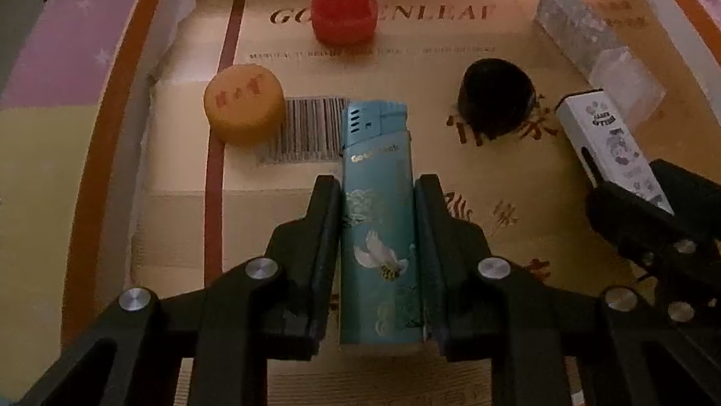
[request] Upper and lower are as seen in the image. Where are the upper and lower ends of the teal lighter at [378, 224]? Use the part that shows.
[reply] [375, 100] and [382, 346]
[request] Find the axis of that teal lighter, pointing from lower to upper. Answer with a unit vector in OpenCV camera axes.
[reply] (0.00, -0.92, 0.39)
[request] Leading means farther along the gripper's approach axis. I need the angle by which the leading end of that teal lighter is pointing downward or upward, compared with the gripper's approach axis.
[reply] Upward by 35°.
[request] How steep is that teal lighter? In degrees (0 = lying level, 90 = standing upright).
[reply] 1°.
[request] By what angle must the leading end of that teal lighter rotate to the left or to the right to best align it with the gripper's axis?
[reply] Turn it to the right by 2°.
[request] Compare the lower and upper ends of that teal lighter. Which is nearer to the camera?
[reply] The lower end.
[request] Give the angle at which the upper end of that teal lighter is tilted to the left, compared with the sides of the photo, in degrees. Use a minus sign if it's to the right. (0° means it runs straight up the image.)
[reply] 2
